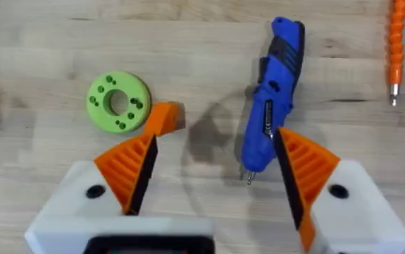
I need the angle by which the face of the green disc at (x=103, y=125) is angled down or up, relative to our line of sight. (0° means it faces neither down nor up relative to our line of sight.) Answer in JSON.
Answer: {"direction": "down", "degrees": 4}
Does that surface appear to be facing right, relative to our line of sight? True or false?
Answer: False.
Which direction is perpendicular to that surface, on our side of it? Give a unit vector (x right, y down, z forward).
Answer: [-0.11, 0.06, -0.99]
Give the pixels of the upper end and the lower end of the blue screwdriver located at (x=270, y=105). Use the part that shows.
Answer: (x=297, y=20) and (x=246, y=184)
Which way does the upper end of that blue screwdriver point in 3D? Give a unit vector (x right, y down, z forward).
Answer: [0.30, -0.95, -0.04]
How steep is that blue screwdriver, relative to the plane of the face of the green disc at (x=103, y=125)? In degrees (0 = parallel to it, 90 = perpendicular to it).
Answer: 3°.
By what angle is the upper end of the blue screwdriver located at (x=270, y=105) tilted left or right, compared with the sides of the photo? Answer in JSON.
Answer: {"direction": "right", "degrees": 17}
